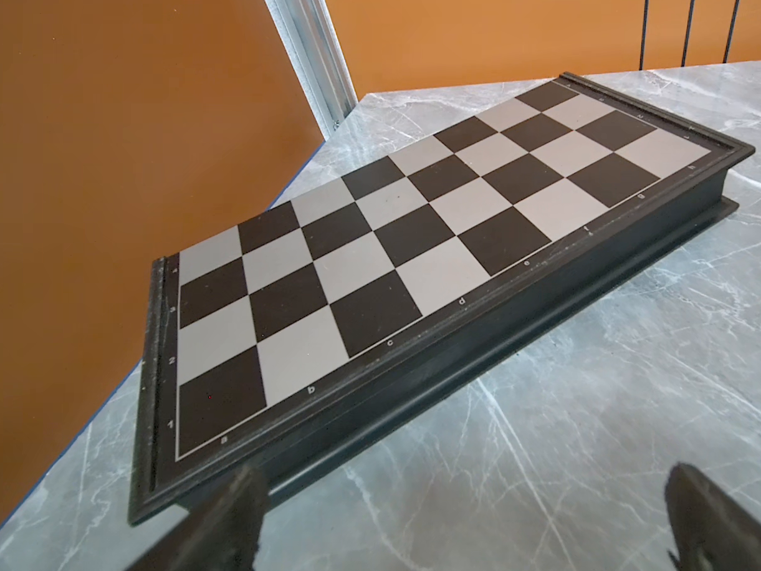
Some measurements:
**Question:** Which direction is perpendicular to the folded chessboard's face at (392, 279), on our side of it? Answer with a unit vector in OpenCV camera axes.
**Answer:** (-0.32, -0.68, -0.66)

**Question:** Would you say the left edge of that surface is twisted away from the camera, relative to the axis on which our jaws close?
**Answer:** Yes

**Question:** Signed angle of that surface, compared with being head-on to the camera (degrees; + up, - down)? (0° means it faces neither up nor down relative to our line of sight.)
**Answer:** 46

